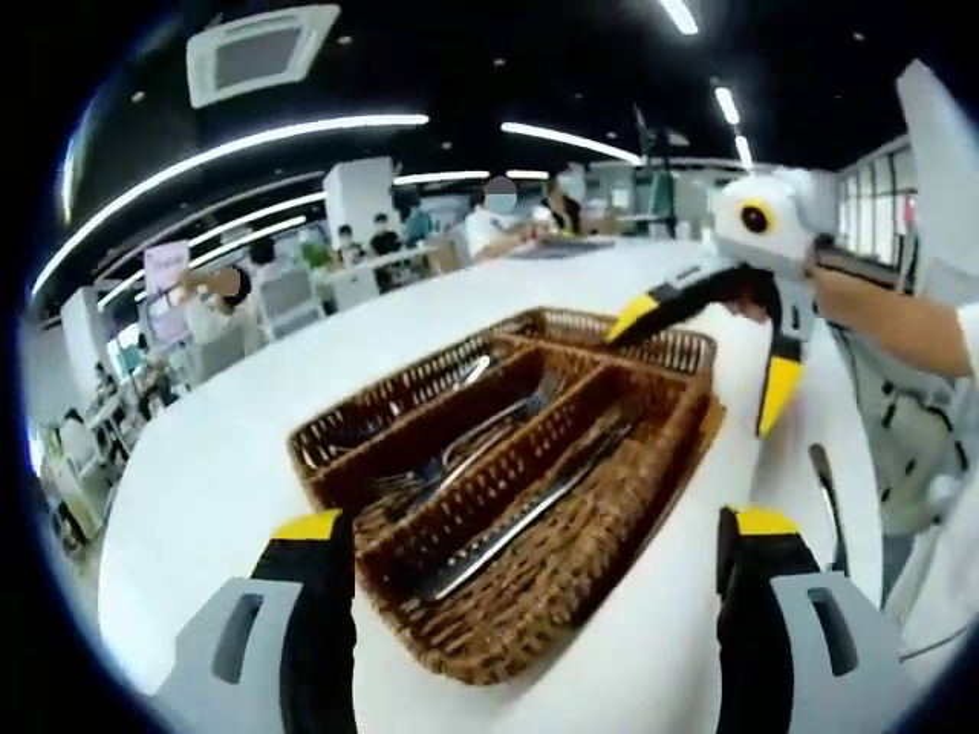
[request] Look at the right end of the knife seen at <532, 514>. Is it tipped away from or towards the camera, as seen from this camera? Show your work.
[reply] Ends: right <635, 417>; left <420, 598>
Axis, left to right (right, down, forward): (0.77, -0.39, 0.51)
Result: Away
